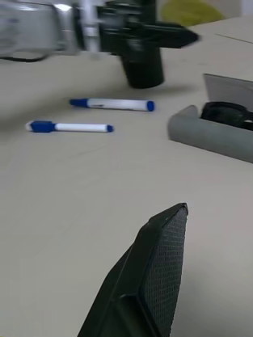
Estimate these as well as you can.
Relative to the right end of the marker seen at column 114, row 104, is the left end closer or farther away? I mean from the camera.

farther away

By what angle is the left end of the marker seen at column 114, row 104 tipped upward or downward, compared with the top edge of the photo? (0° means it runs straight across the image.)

3° up

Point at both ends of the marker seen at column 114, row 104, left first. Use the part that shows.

column 69, row 102 and column 154, row 106

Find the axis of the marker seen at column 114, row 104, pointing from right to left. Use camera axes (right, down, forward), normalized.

[-0.88, -0.05, 0.47]

